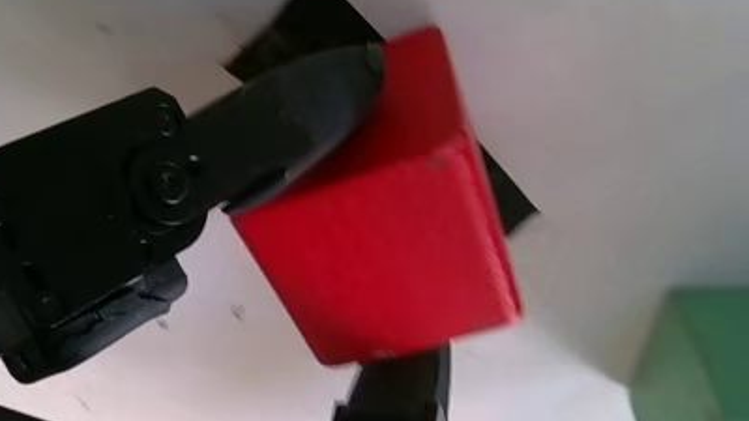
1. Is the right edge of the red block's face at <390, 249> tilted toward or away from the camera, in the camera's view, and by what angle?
Away by 2°
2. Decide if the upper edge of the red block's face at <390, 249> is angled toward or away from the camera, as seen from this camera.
Toward
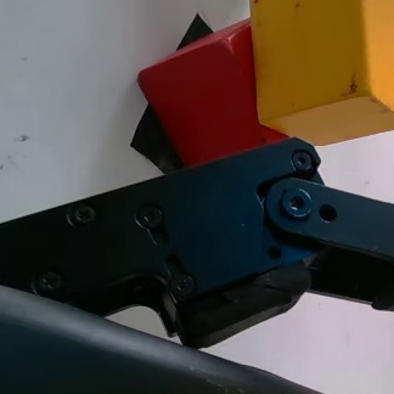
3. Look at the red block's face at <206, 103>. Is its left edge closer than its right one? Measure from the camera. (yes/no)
No
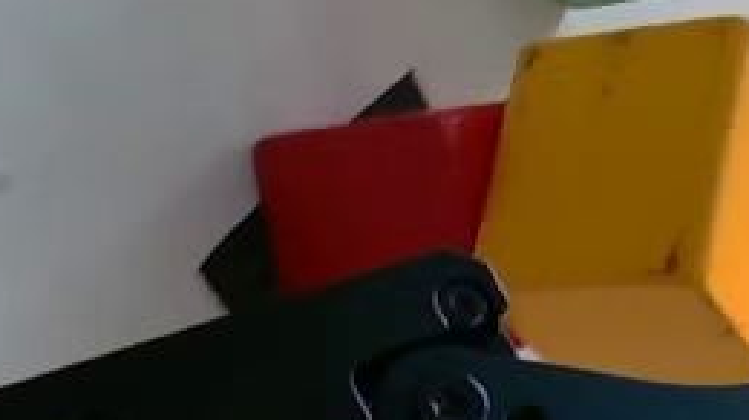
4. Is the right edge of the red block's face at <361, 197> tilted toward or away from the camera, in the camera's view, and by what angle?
Toward by 39°
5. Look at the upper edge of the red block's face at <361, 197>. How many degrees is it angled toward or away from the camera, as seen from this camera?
Toward by 7°
